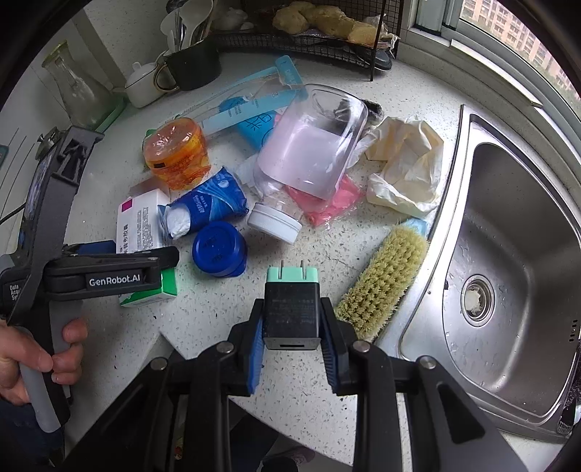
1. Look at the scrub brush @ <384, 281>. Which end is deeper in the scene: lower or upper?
The upper end.
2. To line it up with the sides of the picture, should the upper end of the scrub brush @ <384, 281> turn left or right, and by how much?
Turn it left by 33 deg.
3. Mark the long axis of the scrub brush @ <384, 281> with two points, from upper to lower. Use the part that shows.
<415, 229> and <348, 331>
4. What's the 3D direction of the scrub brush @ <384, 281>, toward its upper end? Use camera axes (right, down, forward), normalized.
[0.61, -0.77, 0.15]
